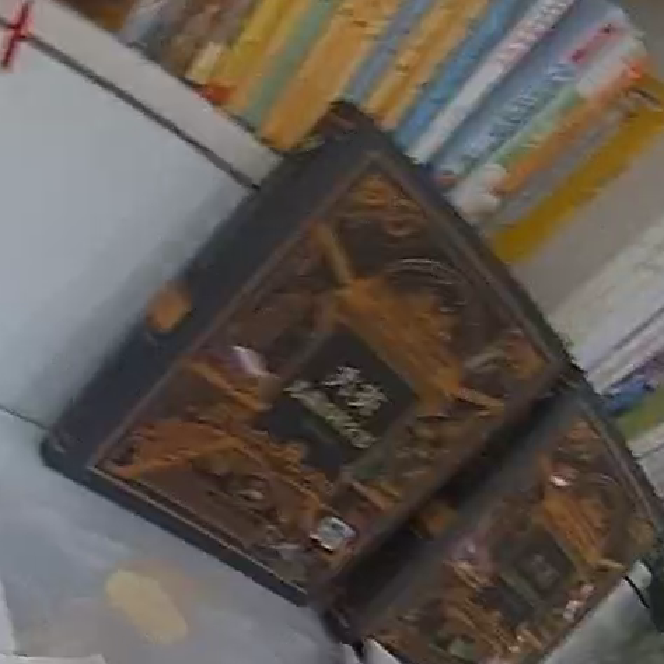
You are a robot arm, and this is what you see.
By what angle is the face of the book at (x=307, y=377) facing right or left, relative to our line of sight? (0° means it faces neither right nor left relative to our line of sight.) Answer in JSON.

{"direction": "right", "degrees": 25}

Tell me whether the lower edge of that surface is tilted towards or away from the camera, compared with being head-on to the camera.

away

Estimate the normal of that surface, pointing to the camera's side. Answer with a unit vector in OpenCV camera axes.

x=0.39, y=0.46, z=-0.80

